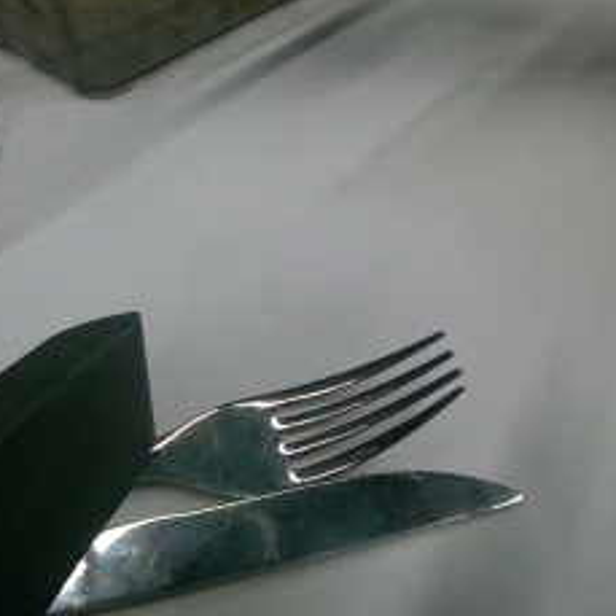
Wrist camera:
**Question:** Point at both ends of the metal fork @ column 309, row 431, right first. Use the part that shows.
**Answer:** column 465, row 385 and column 138, row 481

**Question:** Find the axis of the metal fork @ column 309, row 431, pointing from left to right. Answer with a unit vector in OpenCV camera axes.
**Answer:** [0.95, -0.20, 0.25]

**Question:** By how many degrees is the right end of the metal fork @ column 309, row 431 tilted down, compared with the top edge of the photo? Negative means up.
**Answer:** -16

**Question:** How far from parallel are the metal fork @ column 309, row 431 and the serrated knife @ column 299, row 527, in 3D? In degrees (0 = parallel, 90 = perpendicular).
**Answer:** 8 deg.

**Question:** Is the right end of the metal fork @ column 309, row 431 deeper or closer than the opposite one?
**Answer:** Deeper.

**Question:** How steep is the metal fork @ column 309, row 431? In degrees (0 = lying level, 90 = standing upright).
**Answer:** 2 deg.

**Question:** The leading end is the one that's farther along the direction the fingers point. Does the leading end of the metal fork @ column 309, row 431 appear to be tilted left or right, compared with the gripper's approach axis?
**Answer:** Right.

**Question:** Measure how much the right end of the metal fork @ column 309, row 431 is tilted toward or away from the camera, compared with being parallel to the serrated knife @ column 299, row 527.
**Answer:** 4 deg away.

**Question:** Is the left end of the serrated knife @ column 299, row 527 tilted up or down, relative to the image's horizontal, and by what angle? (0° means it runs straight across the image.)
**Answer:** 12 deg down.

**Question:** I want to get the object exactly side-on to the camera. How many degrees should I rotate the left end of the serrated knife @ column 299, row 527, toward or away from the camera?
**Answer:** Turn it 6 deg away from the camera.

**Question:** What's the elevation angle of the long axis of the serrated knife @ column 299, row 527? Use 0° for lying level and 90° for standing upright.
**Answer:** 1 deg.

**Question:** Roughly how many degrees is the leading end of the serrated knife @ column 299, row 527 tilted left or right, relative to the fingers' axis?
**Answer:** 73 deg right.

